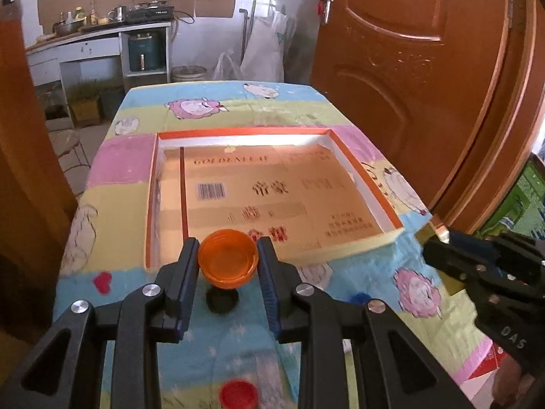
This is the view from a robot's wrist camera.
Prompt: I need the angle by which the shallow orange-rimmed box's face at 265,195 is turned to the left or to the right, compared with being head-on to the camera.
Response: Right by 14°.

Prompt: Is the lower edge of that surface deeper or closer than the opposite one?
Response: Closer.

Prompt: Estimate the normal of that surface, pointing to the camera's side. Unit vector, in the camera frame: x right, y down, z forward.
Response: x=0.19, y=-0.65, z=-0.73

